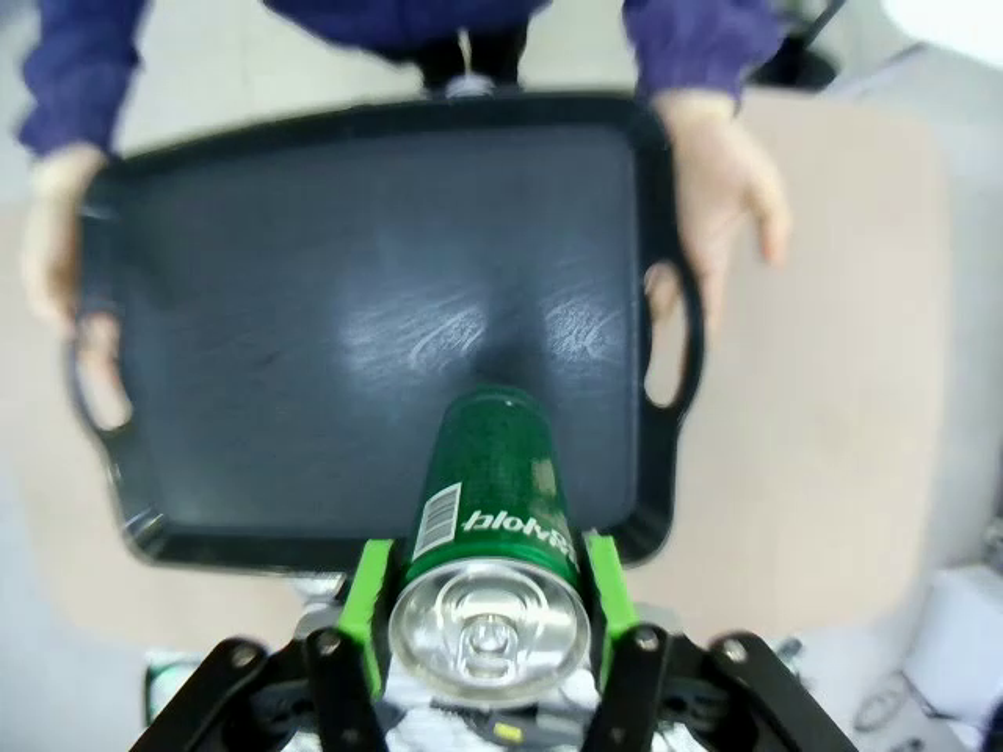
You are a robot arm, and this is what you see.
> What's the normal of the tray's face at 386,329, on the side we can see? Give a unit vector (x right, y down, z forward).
x=-0.01, y=0.16, z=-0.99
